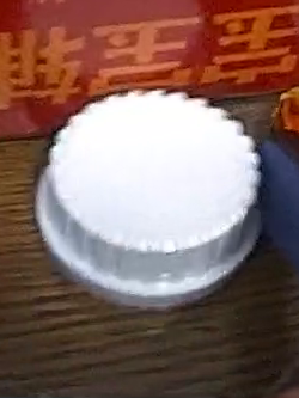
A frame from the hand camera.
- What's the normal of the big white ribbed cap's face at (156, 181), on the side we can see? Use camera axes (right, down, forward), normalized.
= x=0.05, y=-0.57, z=-0.82
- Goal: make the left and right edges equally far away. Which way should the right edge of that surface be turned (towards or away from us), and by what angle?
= turn it 4° towards us
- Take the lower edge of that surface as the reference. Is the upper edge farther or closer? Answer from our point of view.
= farther
